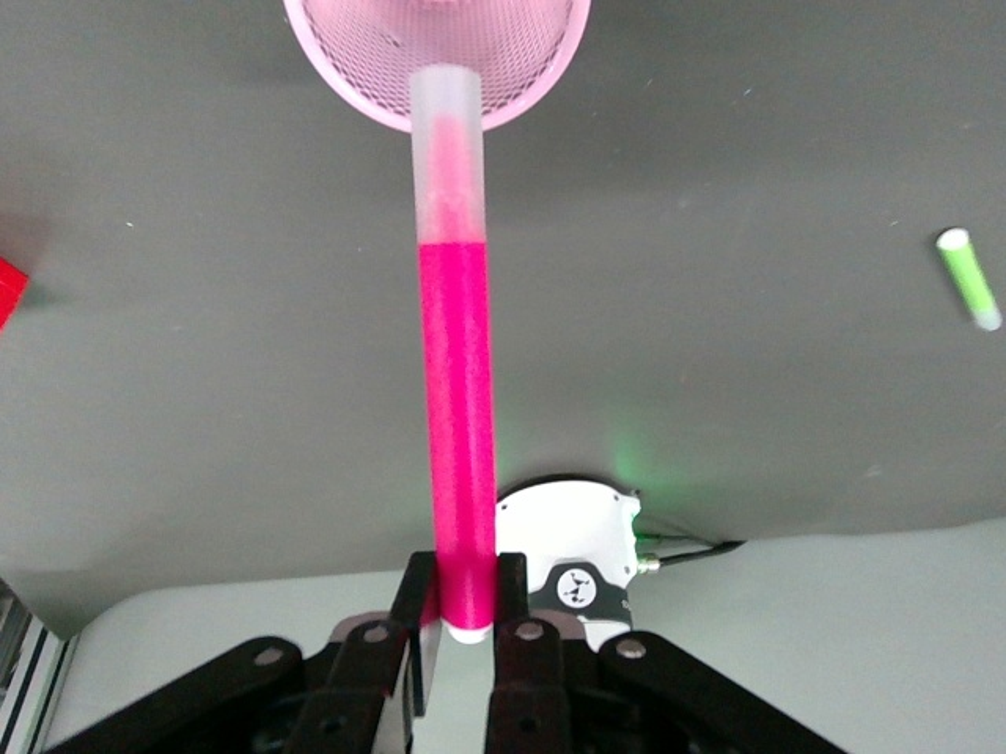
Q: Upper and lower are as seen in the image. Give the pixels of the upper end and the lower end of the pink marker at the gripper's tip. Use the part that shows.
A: column 443, row 66 and column 471, row 642
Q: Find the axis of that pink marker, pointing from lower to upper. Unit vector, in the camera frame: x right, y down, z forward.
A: [-0.04, -0.99, -0.16]
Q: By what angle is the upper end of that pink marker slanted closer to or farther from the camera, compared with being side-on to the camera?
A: 9 degrees closer
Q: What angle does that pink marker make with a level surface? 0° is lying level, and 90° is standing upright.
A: 45 degrees
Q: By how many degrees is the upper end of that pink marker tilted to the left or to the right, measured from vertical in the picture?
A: 3 degrees left
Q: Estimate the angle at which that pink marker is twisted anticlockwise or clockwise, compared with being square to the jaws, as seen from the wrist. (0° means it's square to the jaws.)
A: 1 degree anticlockwise
